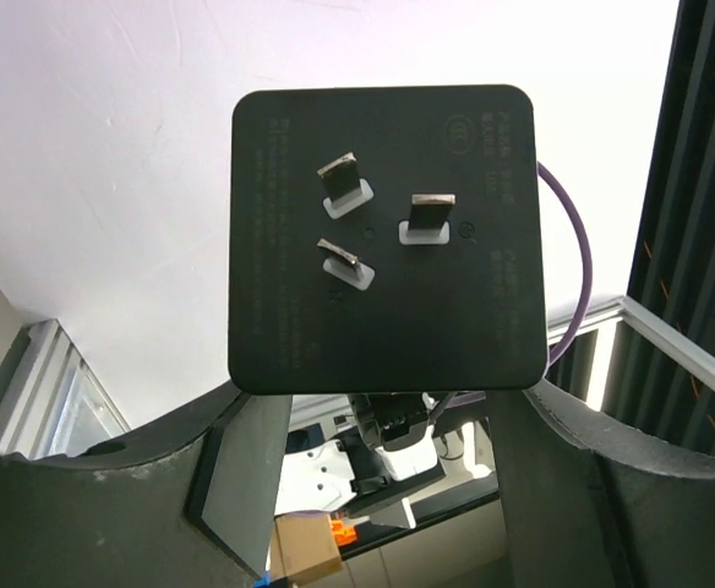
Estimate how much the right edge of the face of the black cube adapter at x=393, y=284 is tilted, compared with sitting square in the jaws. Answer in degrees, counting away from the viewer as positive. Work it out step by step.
Normal (right, down, forward): (-0.05, -0.08, -1.00)
Line between the fingertips: (1.00, 0.00, -0.08)
Result: 2
